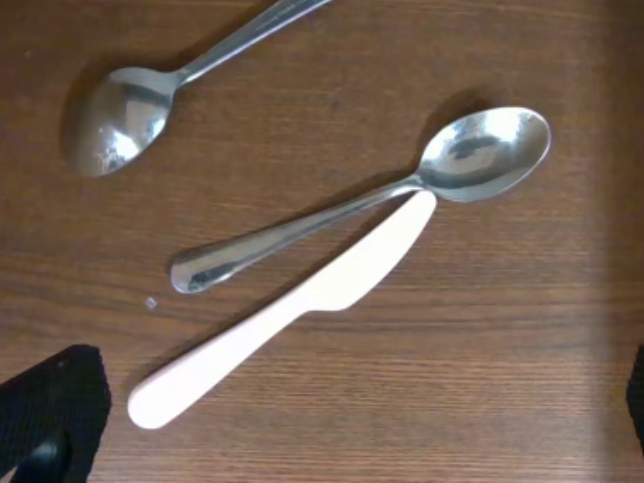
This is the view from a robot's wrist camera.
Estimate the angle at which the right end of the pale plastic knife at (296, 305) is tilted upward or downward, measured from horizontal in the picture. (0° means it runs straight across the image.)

33° up

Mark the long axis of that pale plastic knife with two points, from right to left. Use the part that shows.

(443, 209) and (128, 415)

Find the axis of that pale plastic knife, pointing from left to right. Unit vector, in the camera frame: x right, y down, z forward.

x=0.84, y=-0.54, z=-0.06

